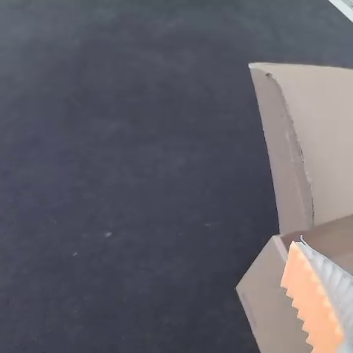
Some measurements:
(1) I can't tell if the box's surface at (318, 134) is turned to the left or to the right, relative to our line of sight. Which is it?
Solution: right
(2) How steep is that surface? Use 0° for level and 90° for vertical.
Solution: 33°
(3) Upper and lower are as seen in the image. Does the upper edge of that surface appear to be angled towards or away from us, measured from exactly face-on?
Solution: away
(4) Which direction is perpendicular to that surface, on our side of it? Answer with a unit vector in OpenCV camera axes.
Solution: x=0.34, y=-0.12, z=-0.93
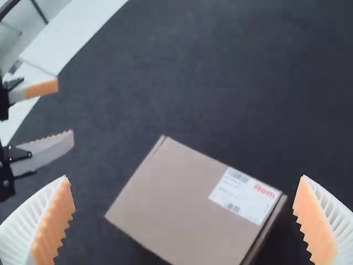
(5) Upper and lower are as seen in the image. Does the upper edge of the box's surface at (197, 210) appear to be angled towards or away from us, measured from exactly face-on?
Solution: away
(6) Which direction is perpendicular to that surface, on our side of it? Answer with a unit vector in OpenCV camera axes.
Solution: x=-0.24, y=-0.52, z=-0.82
